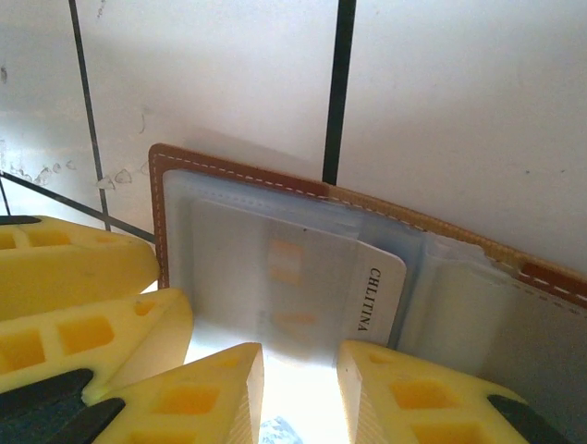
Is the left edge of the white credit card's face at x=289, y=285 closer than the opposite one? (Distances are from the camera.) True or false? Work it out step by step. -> Normal (right, down, forward): (-0.45, 0.31, -0.84)
Result: false
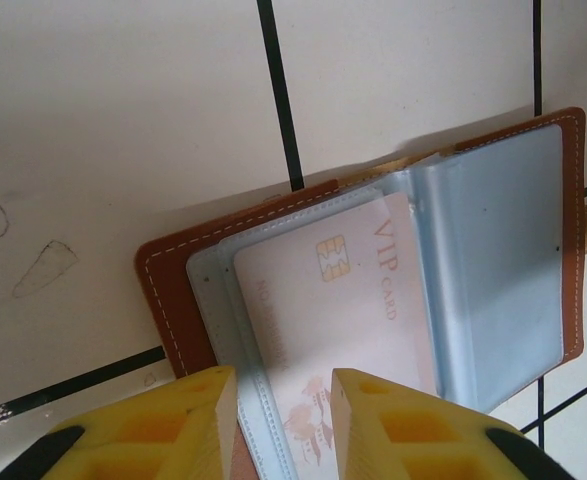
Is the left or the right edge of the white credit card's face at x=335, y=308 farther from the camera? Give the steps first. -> Normal (right, down, forward): (0.42, 0.18, -0.89)
Result: right
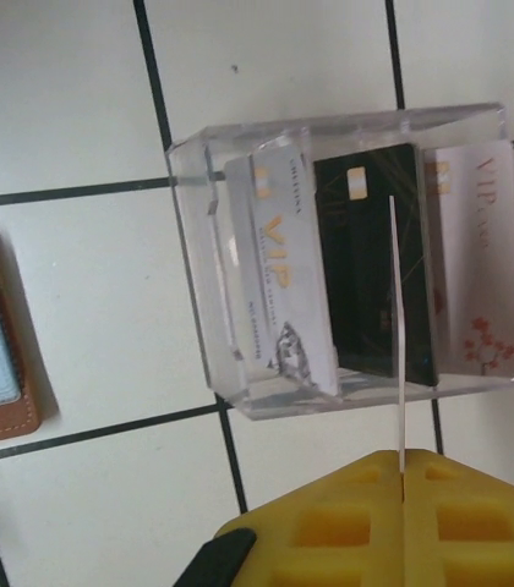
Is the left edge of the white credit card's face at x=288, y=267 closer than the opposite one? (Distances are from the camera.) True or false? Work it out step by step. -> Normal (right, down, forward): (-0.86, 0.20, -0.48)
Result: false
